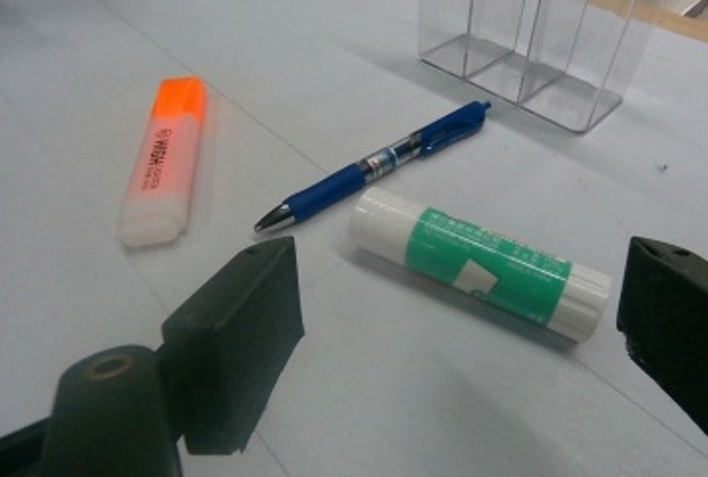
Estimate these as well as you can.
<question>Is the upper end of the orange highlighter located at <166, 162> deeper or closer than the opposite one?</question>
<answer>Deeper</answer>
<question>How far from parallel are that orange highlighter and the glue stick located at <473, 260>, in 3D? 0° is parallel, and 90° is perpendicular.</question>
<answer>50 degrees</answer>
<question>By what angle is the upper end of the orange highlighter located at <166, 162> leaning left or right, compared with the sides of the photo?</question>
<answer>13 degrees right</answer>
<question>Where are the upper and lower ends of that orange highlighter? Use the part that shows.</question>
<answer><186, 74> and <147, 249></answer>
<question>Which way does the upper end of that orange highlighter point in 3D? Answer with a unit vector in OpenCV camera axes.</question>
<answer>x=-0.13, y=-0.75, z=0.65</answer>
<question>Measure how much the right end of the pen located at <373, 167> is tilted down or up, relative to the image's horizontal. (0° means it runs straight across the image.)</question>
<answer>28 degrees up</answer>
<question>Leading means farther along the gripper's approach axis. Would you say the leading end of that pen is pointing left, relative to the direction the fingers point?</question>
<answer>No</answer>
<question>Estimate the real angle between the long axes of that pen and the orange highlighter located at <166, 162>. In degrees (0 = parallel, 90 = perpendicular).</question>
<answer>62 degrees</answer>
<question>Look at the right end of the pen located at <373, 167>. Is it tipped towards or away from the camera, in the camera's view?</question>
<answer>Away from the camera</answer>
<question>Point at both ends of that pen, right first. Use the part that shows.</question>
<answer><491, 106> and <254, 229></answer>
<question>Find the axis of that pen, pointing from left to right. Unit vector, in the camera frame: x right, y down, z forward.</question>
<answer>x=0.81, y=-0.49, z=0.33</answer>
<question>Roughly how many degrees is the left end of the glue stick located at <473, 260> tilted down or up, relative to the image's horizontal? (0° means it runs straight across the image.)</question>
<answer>23 degrees up</answer>
